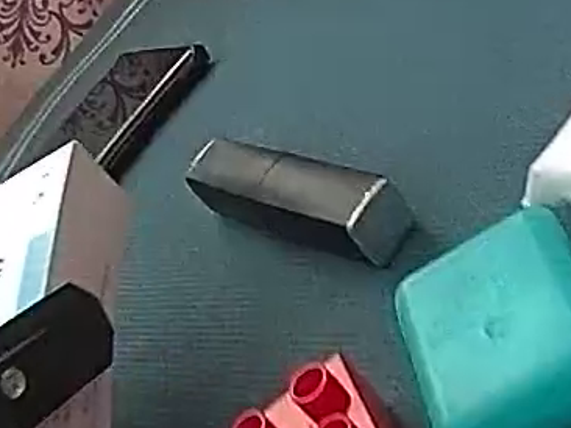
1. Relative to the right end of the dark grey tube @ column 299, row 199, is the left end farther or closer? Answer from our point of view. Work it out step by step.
Ends: left column 189, row 163; right column 411, row 235
Axis, right to left (right, down, forward): x=-0.57, y=-0.19, z=0.80
Result: Farther.
